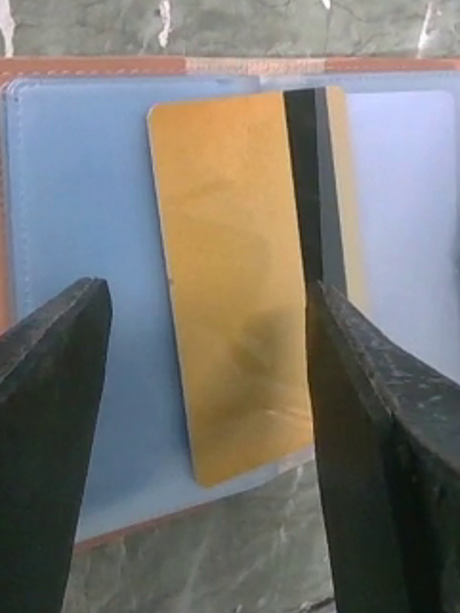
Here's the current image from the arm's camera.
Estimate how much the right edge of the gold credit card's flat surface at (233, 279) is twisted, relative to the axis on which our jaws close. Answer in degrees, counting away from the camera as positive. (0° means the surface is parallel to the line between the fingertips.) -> 29
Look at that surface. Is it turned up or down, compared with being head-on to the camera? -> down
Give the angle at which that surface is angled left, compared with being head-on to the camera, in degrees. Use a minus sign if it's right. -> -28
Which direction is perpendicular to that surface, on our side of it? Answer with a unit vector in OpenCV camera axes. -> [0.46, 0.17, -0.87]
